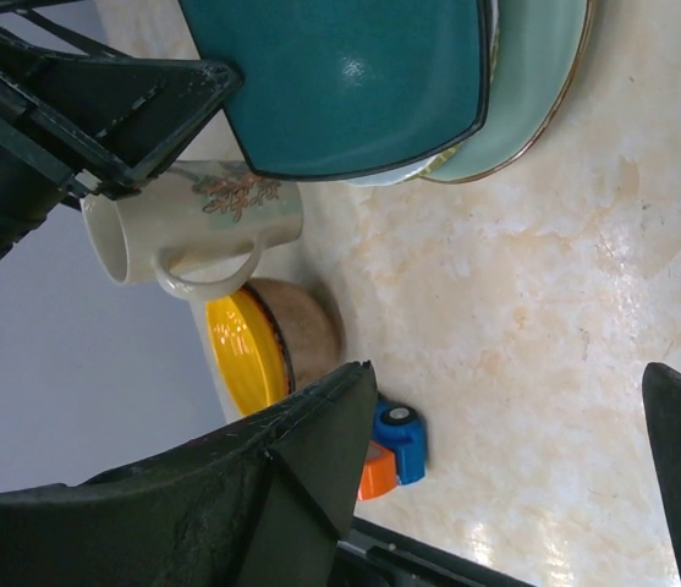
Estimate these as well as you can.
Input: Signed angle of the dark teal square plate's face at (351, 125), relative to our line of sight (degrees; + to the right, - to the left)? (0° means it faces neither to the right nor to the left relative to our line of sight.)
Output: -47
